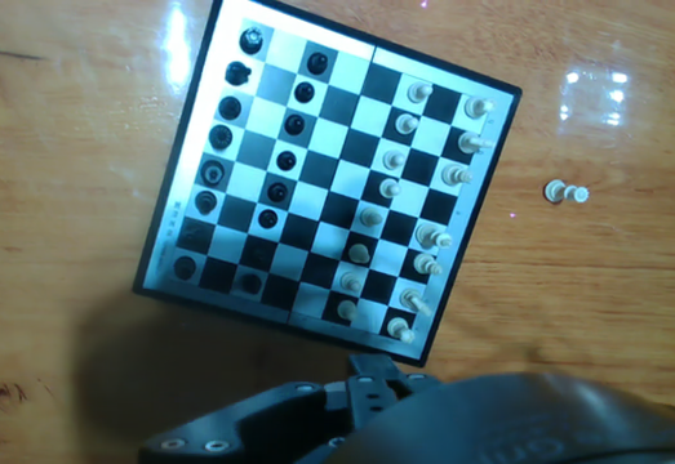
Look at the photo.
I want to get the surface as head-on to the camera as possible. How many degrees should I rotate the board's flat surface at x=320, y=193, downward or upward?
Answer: Turn it 6° upward
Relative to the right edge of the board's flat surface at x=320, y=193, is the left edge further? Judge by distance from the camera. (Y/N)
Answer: N
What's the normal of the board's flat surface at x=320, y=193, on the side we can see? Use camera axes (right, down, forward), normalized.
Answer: [0.24, 0.16, -0.96]
